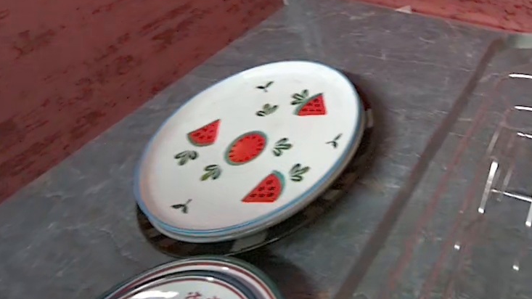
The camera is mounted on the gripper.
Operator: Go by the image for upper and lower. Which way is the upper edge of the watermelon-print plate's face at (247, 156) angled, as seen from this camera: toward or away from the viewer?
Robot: Away from the viewer.
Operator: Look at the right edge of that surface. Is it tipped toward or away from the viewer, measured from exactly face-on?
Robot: Toward the viewer.
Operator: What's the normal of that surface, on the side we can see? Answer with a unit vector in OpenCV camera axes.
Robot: (-0.34, -0.70, -0.63)
